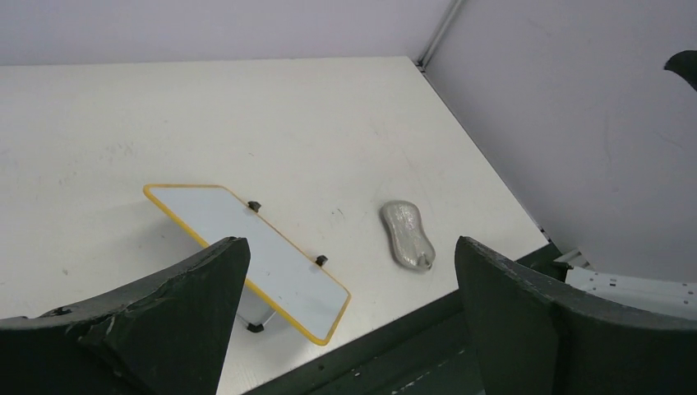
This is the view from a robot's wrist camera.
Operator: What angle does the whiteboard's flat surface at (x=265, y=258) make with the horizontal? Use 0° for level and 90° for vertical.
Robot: 47°
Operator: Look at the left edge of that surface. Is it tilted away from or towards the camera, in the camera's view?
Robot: Towards
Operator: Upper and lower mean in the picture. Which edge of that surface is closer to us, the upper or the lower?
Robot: The lower edge
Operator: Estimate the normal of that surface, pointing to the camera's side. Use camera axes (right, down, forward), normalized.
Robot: [0.60, -0.79, -0.12]
